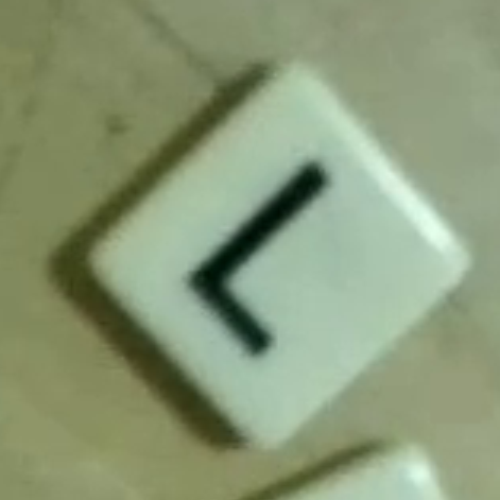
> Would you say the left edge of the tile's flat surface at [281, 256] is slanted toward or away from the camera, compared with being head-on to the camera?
toward
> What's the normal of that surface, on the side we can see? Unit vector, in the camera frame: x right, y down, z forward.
[0.22, 0.07, -0.97]
